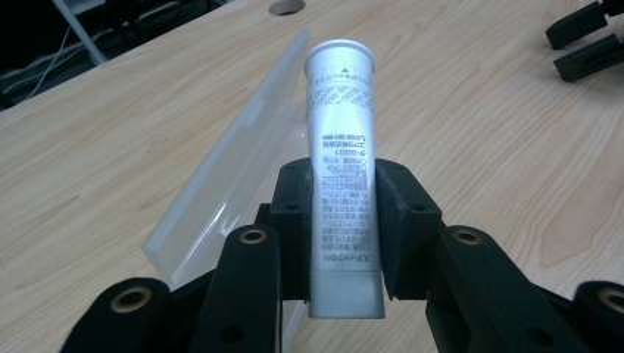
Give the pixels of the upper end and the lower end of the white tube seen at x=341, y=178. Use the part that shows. x=336, y=40 and x=345, y=317
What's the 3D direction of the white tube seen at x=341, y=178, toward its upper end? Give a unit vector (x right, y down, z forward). [0.00, -0.93, 0.37]
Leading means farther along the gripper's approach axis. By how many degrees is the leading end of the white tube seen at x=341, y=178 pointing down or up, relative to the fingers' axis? Up by 51°.
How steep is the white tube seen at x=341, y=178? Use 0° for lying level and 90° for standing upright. 16°.
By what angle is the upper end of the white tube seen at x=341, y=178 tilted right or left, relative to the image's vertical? Left by 2°.
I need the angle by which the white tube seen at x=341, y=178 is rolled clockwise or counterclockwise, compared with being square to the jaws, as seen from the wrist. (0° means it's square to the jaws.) 0°.
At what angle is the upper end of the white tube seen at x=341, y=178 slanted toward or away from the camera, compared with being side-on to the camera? Away by 26°.
